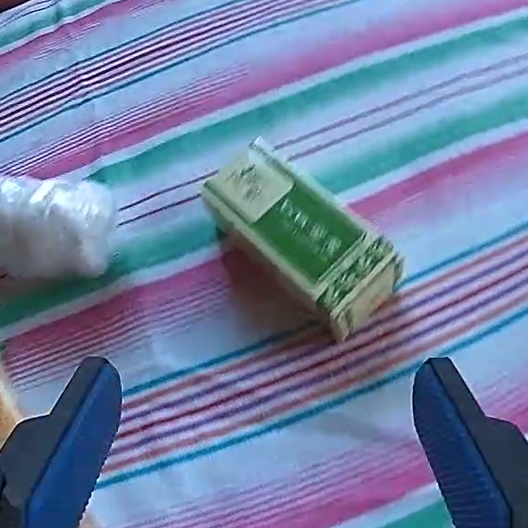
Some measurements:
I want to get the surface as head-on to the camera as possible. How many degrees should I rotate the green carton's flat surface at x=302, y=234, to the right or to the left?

Turn it right by 8 degrees

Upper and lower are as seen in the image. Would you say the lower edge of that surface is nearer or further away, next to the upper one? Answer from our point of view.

Nearer

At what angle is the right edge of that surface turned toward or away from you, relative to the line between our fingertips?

Toward by 11 degrees

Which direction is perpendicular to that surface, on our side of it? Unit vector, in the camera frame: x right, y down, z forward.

x=-0.18, y=-0.39, z=-0.90

